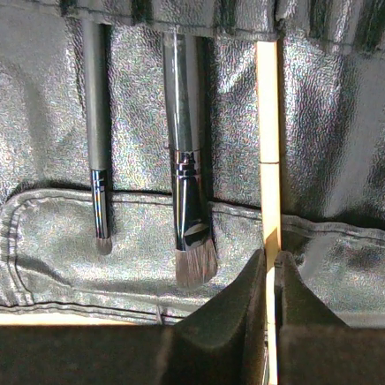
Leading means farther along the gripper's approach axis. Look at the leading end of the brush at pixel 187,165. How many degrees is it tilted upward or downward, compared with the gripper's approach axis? 70 degrees up
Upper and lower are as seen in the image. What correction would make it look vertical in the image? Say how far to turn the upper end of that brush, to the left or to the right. turn it 4 degrees right
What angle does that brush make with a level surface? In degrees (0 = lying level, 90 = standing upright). 4 degrees
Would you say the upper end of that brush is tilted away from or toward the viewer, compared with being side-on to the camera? toward
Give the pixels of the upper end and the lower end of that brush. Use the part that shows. 179,34 and 195,287
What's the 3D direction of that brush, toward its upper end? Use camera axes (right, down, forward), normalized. x=-0.05, y=-0.89, z=-0.45
